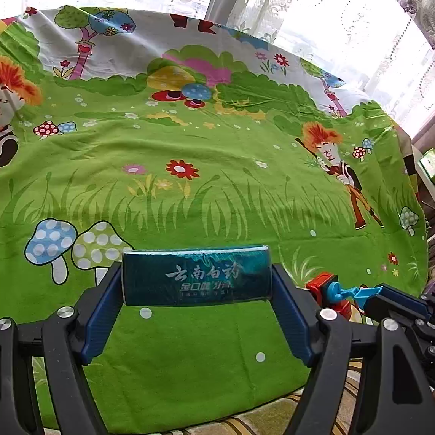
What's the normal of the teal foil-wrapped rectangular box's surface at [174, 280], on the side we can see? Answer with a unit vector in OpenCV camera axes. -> (0.18, -0.11, -0.98)
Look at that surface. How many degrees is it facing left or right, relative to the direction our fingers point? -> right by 5°
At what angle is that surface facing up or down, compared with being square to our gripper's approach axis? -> up by 25°
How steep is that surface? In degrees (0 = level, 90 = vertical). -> 29°
